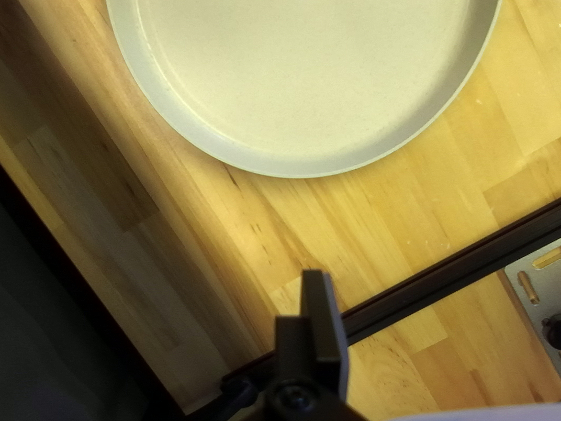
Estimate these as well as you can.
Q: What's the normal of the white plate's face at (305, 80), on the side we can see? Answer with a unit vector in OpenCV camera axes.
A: (-0.03, 0.18, -0.98)
